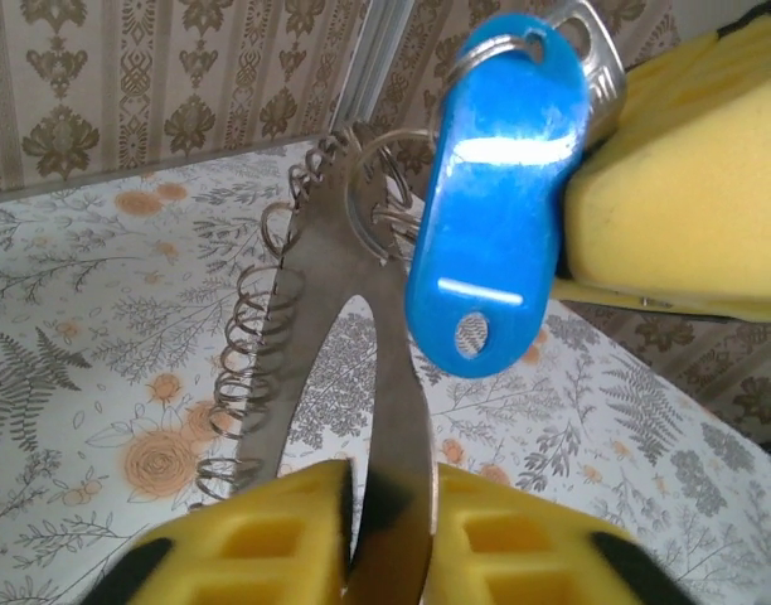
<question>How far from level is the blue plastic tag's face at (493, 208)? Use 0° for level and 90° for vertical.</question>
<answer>53°</answer>
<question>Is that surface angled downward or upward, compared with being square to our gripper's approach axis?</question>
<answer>up</answer>
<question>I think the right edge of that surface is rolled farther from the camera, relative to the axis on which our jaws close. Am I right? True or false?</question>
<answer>true</answer>
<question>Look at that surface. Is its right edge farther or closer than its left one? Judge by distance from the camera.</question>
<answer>farther</answer>
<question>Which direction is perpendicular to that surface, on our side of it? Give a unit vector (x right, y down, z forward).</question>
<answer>(0.28, 0.12, -0.95)</answer>
